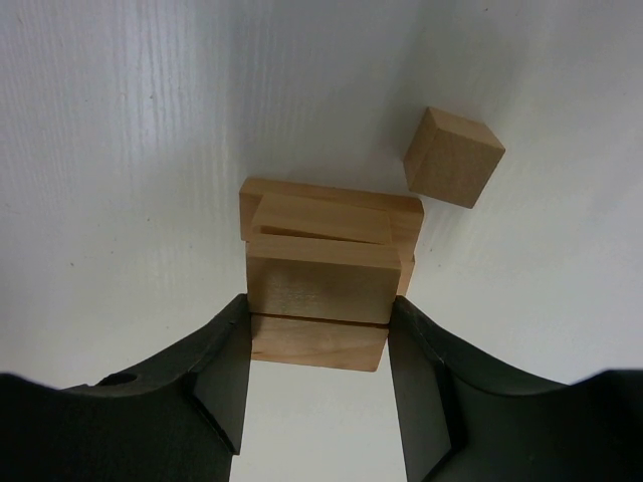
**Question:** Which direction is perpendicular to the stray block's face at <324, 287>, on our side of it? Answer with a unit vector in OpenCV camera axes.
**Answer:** x=-0.05, y=0.55, z=-0.84

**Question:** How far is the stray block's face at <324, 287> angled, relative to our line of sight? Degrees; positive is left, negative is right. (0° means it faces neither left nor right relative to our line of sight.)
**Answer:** 3

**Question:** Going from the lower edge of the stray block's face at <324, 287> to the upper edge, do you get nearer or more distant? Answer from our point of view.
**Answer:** nearer

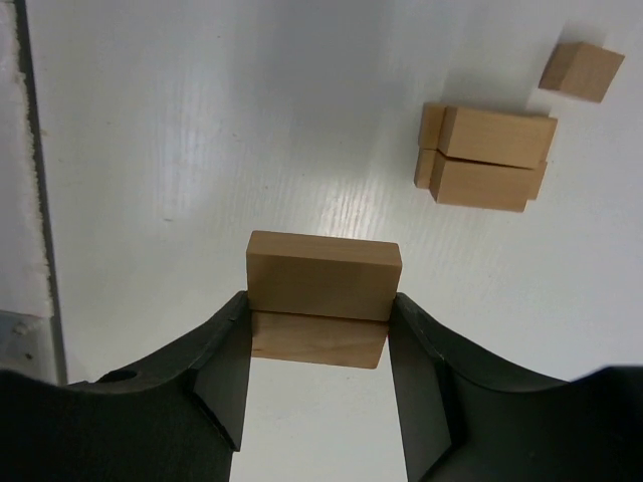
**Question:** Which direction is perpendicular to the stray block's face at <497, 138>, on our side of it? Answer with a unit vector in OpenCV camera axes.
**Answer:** x=-0.06, y=0.40, z=-0.91

